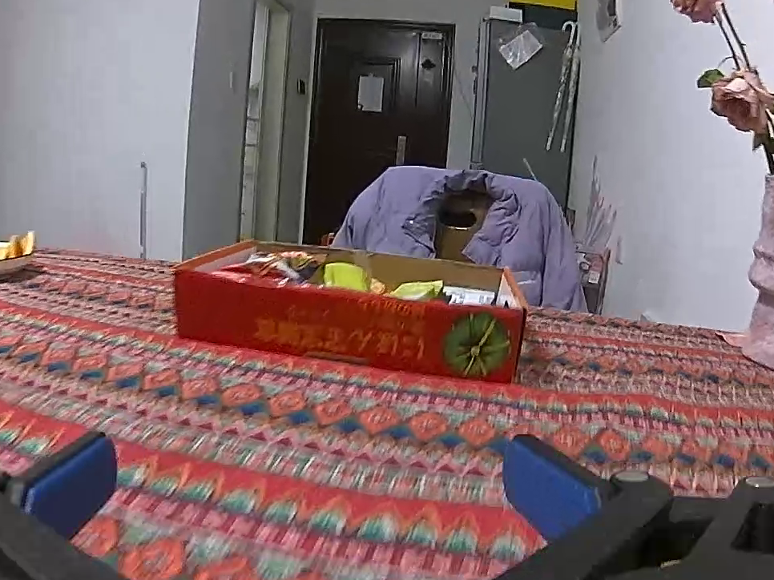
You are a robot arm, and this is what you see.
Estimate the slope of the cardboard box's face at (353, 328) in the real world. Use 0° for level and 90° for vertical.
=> 89°
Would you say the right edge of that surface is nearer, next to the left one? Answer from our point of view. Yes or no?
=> yes
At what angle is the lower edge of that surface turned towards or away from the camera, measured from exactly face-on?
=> 16° away
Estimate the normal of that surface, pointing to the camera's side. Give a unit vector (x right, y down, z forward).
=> x=-0.12, y=0.21, z=-0.97
